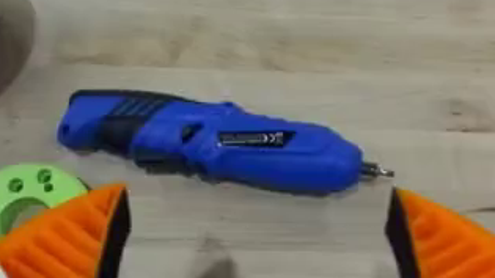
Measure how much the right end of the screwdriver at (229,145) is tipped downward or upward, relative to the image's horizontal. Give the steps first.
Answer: Ends: right (393,178); left (60,111)
Result: 11° down
